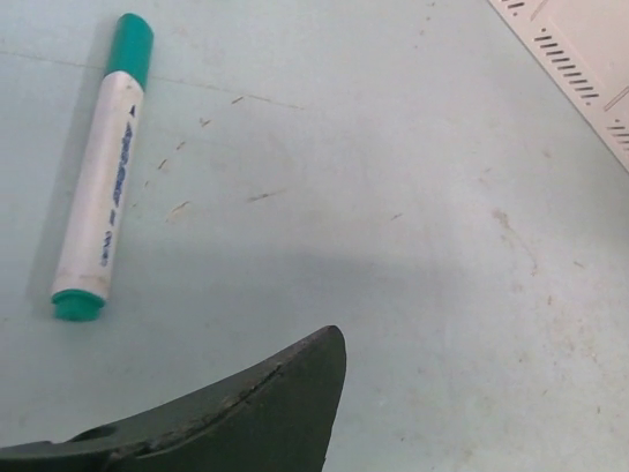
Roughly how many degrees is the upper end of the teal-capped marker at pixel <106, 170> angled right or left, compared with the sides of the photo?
Right by 12 deg.
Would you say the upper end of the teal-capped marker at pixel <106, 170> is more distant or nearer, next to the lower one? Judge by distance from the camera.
More distant.
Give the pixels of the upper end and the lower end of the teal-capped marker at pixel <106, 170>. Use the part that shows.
<138, 16> and <75, 320>
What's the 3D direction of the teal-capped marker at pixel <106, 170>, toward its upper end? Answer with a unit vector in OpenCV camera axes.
(0.02, -0.88, 0.48)
